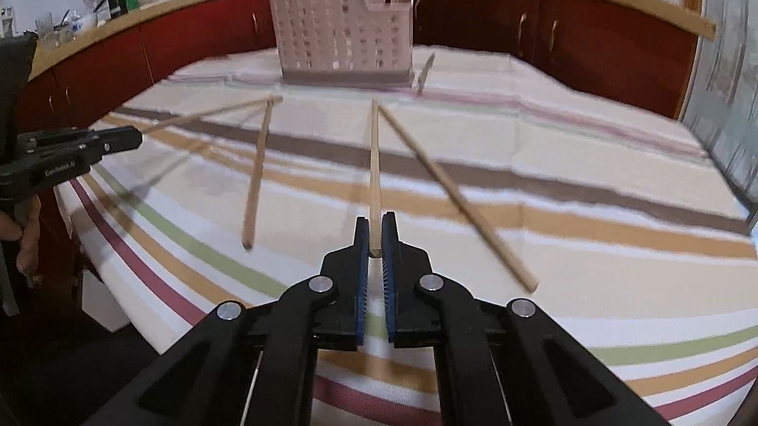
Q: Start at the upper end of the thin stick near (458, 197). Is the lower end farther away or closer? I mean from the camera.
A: closer
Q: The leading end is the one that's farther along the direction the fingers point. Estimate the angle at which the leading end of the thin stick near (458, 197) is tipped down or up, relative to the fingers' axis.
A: 19 degrees up
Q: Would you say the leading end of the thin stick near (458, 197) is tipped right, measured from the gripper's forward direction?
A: no
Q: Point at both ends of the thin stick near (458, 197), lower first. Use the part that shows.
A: (534, 290) and (378, 106)
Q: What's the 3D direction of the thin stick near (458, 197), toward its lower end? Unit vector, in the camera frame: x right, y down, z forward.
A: (0.36, 0.67, -0.65)
